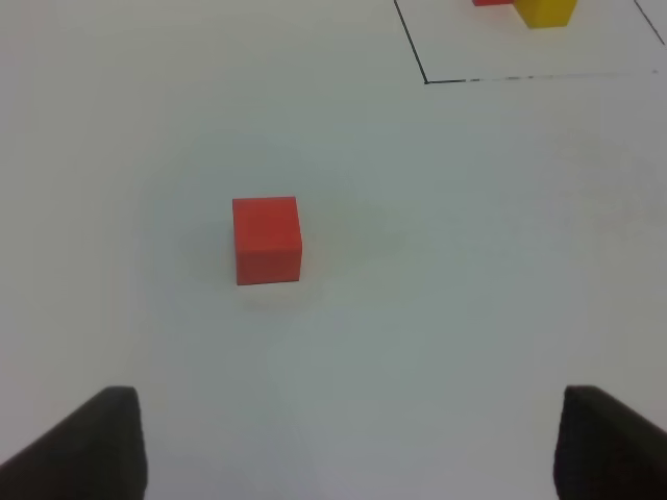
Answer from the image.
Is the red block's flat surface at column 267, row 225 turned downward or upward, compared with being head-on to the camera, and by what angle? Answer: upward by 34°
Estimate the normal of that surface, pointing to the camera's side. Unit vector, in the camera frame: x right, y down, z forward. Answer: (0.08, -0.52, -0.85)
